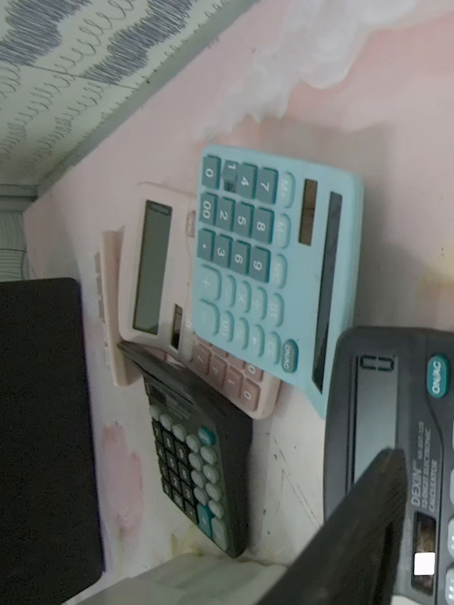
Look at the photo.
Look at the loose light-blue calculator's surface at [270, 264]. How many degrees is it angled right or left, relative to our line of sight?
Left by 55 degrees.

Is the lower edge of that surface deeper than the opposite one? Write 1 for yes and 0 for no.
1

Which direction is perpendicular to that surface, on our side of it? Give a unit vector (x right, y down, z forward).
x=-0.86, y=0.15, z=-0.49

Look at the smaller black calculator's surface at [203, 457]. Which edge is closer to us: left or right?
The right edge.

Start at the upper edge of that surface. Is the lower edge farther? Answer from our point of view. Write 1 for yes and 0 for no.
1

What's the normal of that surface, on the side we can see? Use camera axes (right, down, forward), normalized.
x=-0.88, y=0.25, z=-0.40

